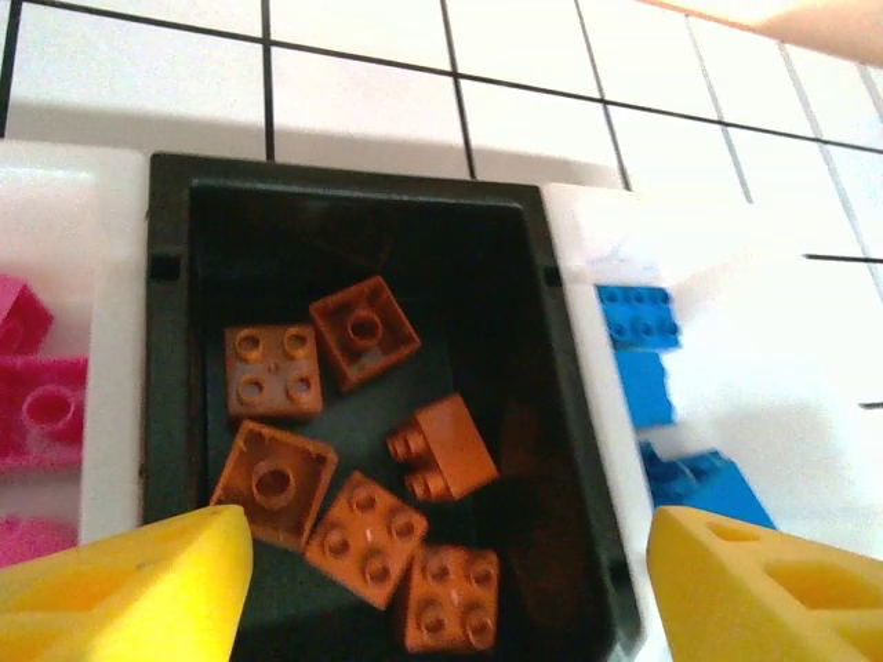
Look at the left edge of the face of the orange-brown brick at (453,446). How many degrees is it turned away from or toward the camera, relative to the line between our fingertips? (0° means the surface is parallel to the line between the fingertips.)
Toward by 20°
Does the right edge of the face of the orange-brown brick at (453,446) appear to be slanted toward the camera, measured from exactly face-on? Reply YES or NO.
NO
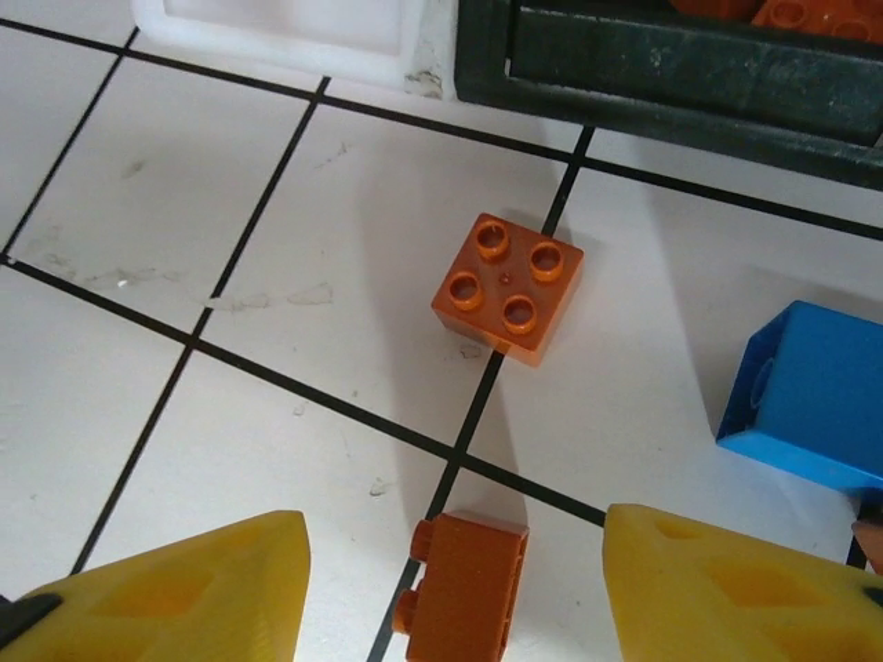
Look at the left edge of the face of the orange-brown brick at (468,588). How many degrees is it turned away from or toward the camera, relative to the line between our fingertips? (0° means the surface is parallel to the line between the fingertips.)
Away by 9°
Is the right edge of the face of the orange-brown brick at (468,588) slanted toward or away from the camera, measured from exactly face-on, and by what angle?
Toward by 7°
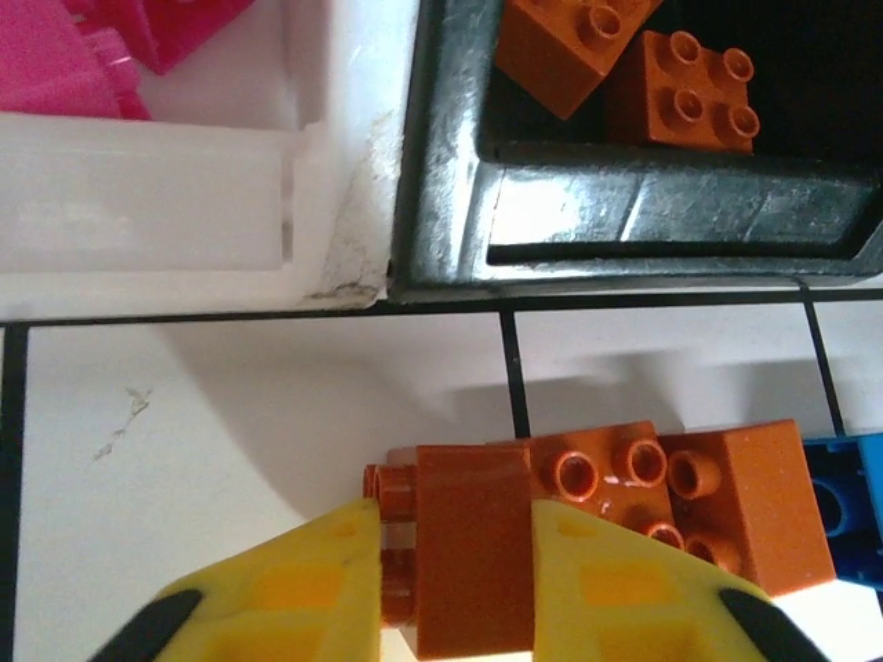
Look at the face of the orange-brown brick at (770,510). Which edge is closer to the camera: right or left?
Left
